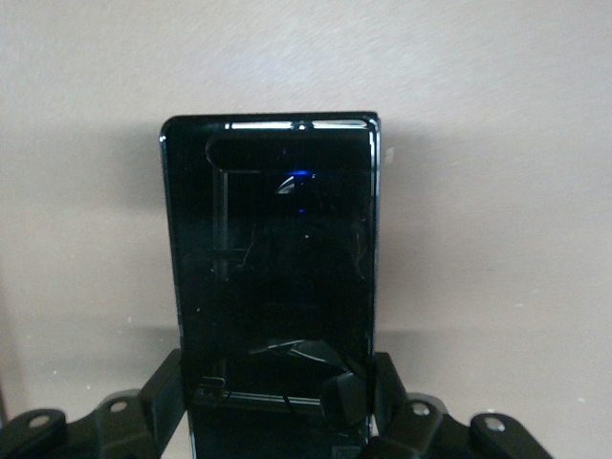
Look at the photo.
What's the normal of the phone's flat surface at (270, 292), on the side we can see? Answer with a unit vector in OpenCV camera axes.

[-0.06, 0.24, -0.97]

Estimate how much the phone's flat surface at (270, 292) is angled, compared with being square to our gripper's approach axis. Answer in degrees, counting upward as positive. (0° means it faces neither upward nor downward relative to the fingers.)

-7

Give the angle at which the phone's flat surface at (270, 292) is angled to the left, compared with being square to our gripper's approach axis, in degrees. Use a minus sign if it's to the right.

4

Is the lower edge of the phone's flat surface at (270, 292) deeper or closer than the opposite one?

deeper

